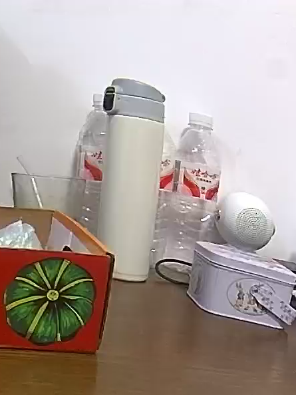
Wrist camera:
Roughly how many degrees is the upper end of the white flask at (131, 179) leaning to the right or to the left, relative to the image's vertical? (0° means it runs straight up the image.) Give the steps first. Ends: upper (135, 79); lower (122, 279)
Result: right by 4°
